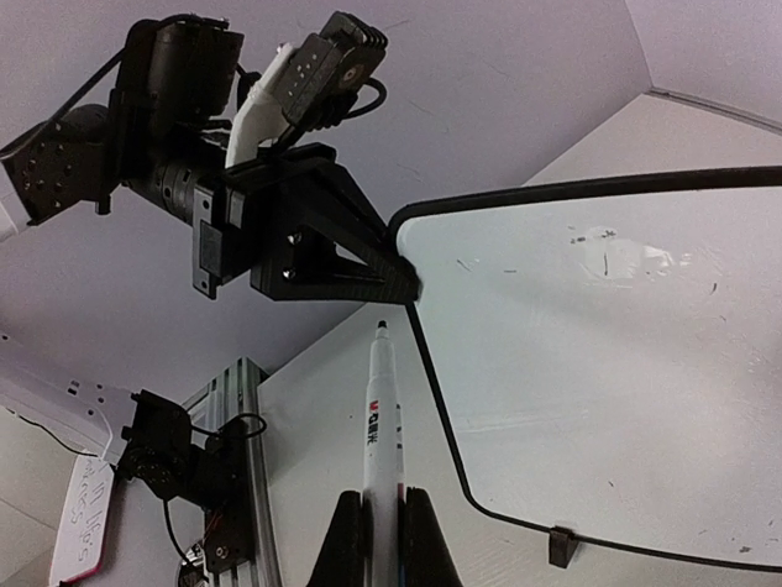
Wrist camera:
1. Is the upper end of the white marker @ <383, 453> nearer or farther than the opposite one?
Farther
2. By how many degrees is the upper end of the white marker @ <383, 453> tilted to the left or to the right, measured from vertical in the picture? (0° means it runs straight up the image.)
0°
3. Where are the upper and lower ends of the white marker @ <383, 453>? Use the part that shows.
<383, 320> and <384, 586>
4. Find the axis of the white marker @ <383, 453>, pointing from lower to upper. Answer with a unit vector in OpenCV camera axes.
x=-0.02, y=-0.45, z=0.89
